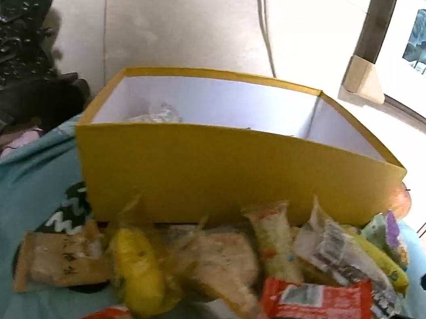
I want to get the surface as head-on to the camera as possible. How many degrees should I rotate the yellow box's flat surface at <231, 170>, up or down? turn it 36° up
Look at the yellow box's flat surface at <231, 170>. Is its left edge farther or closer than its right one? closer
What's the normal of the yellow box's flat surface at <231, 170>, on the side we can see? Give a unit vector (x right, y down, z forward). (0.10, 0.55, -0.83)
